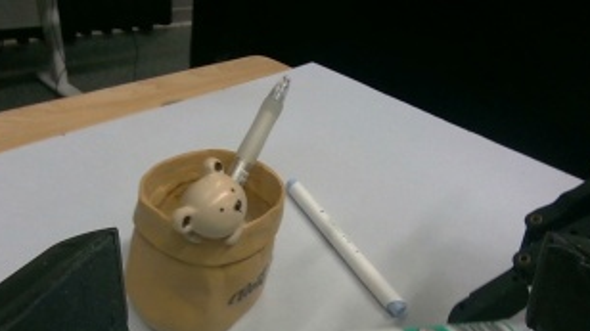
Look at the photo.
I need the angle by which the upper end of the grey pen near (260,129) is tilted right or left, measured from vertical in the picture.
27° right
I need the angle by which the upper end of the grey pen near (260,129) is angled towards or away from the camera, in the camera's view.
15° away
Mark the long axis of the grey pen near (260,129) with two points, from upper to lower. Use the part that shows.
(287,76) and (235,180)
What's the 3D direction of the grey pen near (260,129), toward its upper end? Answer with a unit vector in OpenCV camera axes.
[0.43, -0.88, 0.22]
